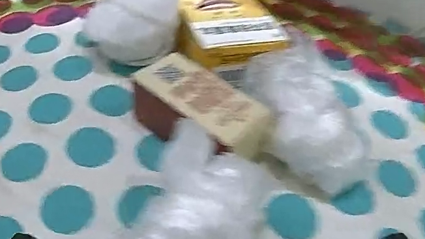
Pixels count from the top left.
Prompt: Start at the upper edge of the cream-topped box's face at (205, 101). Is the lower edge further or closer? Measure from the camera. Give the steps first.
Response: Normal (right, down, forward): (0.07, -0.70, -0.71)
Result: closer

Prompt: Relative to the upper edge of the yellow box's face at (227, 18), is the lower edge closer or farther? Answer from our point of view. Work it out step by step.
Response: Normal (right, down, forward): (0.09, -0.72, -0.69)
Result: closer

